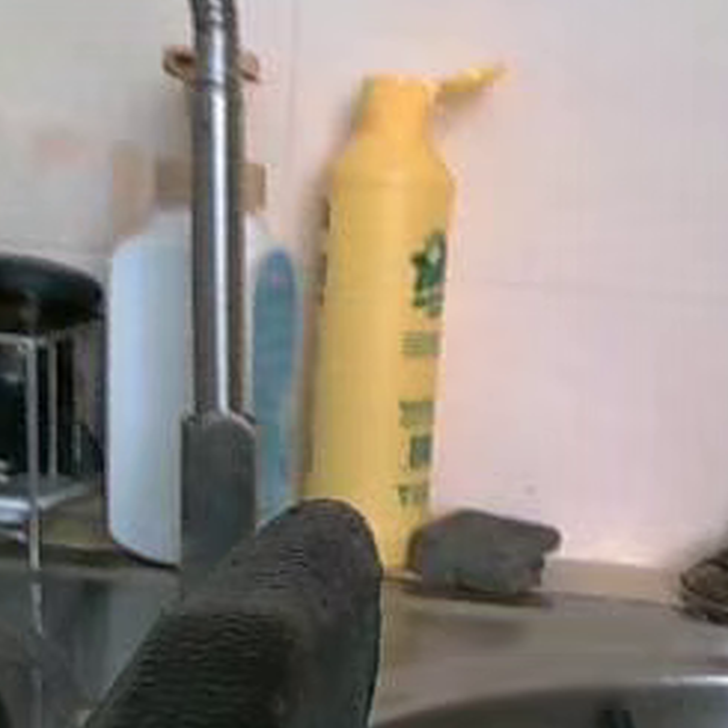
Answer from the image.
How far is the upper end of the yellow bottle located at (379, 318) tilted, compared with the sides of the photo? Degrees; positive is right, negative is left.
3
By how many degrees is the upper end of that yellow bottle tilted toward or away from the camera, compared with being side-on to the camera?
Toward by 2 deg
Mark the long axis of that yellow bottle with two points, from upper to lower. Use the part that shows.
(395, 60) and (365, 565)
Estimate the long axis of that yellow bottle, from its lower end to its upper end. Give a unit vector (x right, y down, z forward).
x=0.06, y=-1.00, z=-0.07
